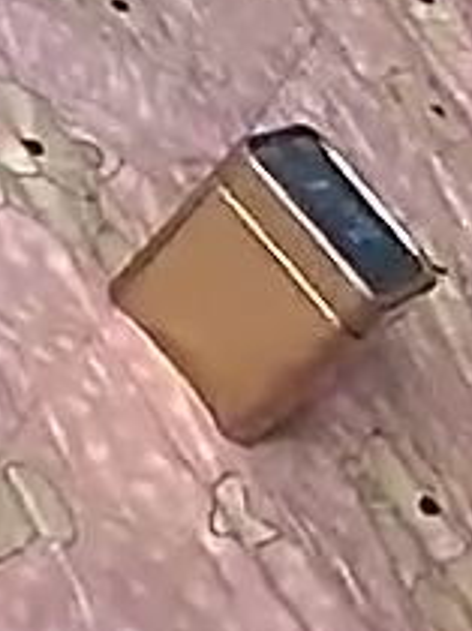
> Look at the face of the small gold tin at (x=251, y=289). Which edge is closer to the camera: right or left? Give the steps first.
Normal (right, down, forward): x=-0.32, y=0.16, z=-0.93
Result: the right edge
